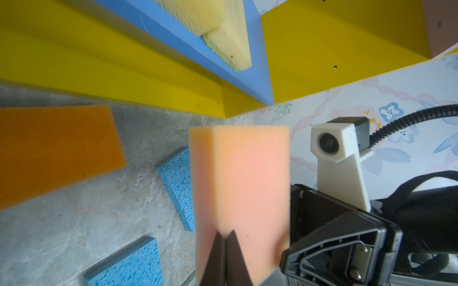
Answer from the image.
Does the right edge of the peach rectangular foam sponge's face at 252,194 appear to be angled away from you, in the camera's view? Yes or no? yes
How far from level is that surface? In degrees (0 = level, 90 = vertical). 24°
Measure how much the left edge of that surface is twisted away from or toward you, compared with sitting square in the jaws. toward me by 38°
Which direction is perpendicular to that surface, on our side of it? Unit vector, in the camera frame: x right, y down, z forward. [0.64, 0.04, -0.77]
